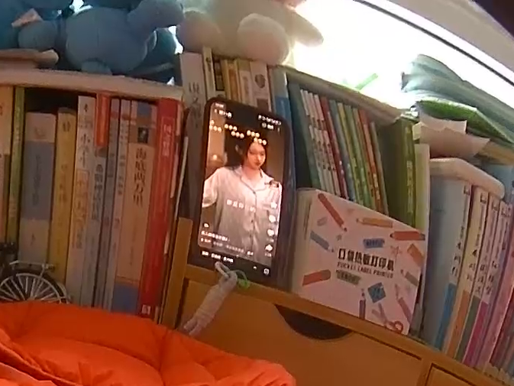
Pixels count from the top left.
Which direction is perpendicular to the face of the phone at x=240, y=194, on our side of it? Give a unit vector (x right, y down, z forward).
x=0.32, y=-0.29, z=-0.90

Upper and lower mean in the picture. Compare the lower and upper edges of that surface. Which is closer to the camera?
lower

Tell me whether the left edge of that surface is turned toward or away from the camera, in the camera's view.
toward

